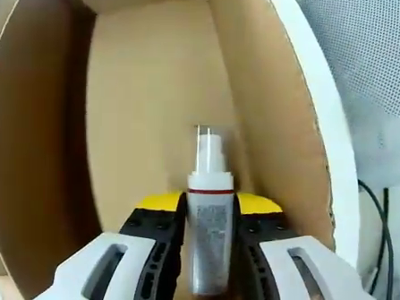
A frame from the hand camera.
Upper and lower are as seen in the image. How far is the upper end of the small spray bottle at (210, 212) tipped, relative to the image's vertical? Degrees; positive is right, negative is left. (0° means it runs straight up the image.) -1
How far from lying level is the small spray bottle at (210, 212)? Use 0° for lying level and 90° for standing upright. 10°
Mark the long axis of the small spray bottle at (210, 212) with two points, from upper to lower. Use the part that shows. (209, 126) and (211, 295)
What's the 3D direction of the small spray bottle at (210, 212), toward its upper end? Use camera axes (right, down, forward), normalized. x=0.01, y=-0.97, z=0.24
